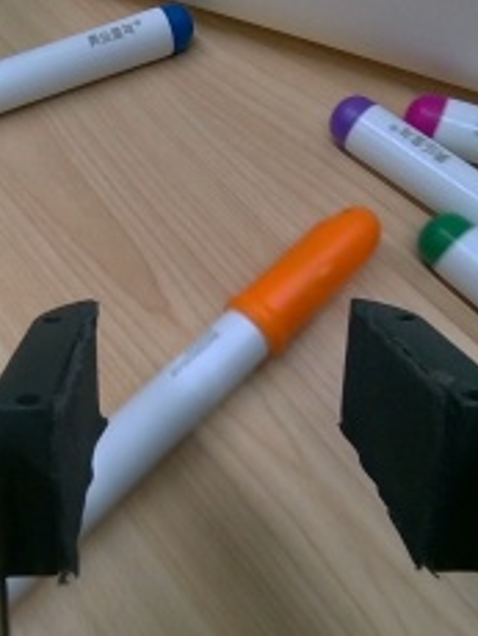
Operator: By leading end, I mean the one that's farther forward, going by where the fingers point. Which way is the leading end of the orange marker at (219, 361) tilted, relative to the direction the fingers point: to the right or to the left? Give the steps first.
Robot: Ends: right (372, 214); left (65, 509)
Axis, left to right (right, down, forward): x=0.68, y=-0.64, z=0.36
Fingers: x=-0.11, y=-0.32, z=0.94
Result: right
